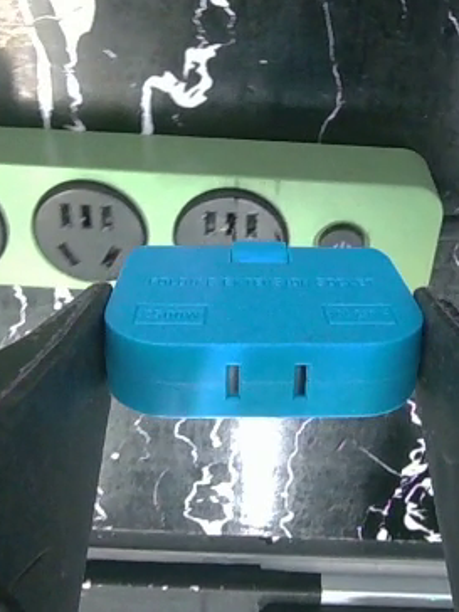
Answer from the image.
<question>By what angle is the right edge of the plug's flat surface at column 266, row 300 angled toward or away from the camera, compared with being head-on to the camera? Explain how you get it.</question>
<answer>Normal (right, down, forward): x=0.02, y=-0.83, z=-0.56
Result: Away from the camera by 5°</answer>
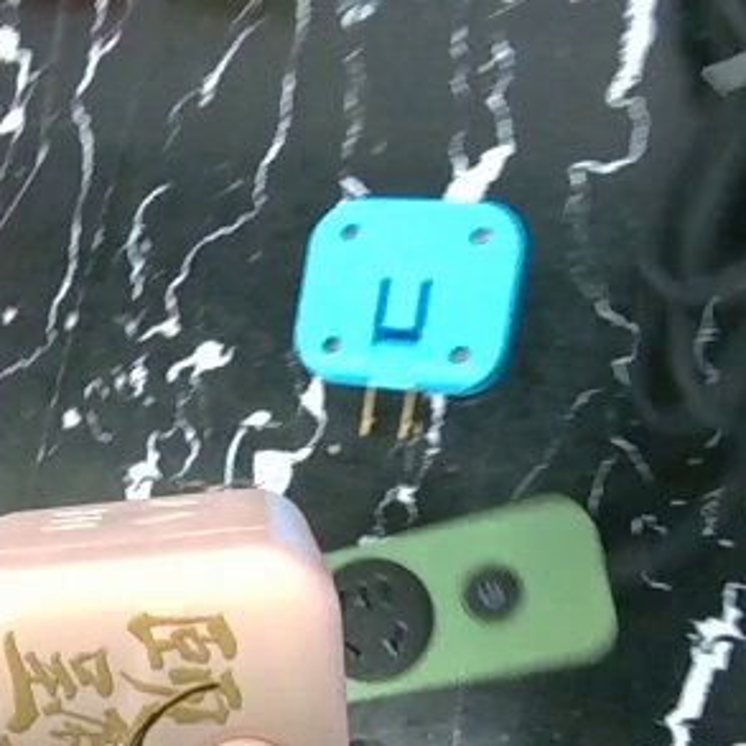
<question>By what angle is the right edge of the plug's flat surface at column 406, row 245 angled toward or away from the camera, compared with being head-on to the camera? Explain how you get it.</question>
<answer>Normal (right, down, forward): x=-0.19, y=-0.21, z=-0.96
Result: Toward the camera by 10°</answer>
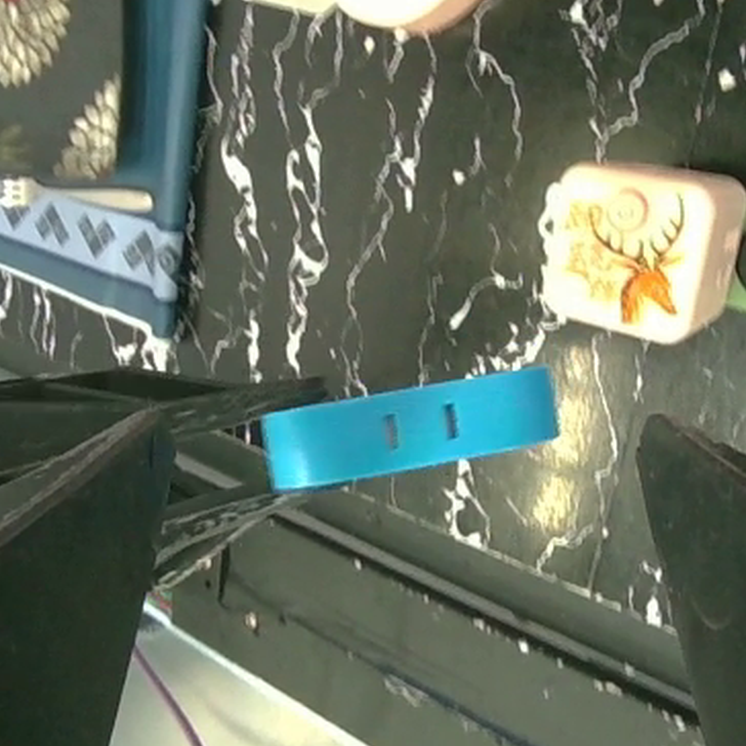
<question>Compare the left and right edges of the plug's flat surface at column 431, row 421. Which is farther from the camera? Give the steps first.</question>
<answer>Normal (right, down, forward): x=0.14, y=0.09, z=-0.99
Result: The right edge</answer>
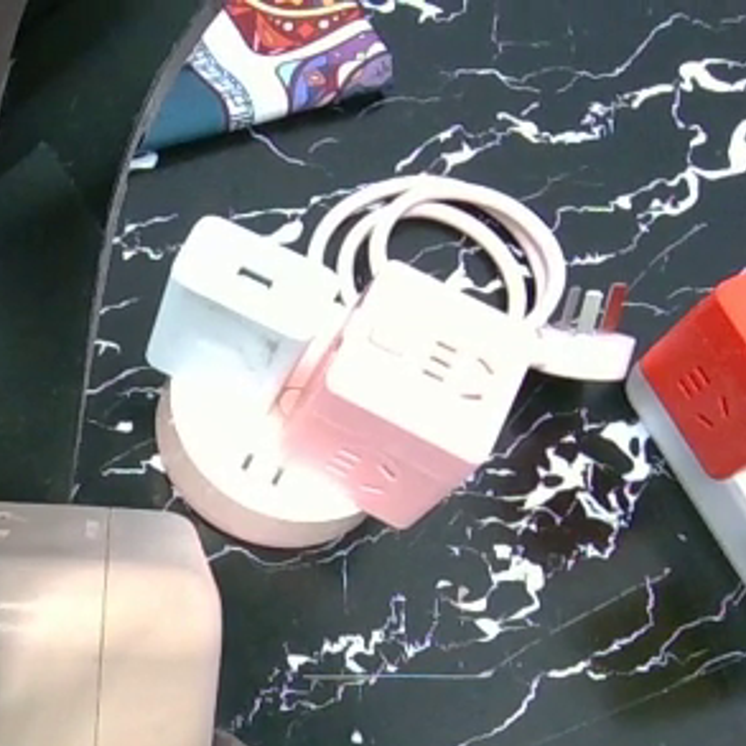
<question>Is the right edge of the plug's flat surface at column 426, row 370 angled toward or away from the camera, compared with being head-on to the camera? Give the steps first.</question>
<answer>Normal (right, down, forward): x=0.37, y=-0.48, z=-0.79
Result: Away from the camera</answer>
